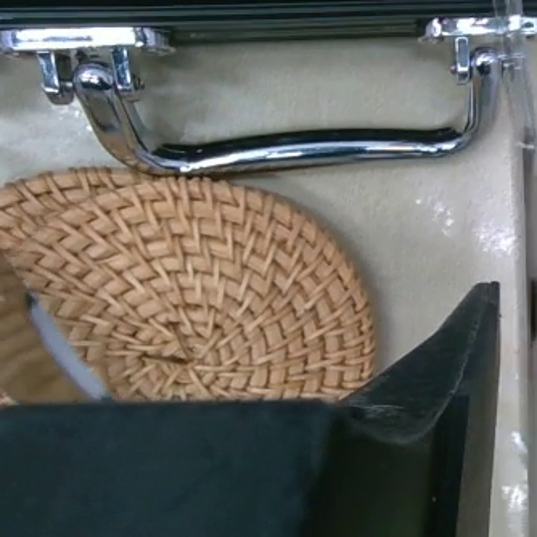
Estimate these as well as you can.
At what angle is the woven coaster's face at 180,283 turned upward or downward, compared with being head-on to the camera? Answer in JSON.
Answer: {"direction": "down", "degrees": 2}
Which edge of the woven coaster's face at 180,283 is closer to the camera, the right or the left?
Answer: the right edge
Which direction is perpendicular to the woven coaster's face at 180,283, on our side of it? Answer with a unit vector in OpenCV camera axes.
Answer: (-0.18, 0.01, -0.98)
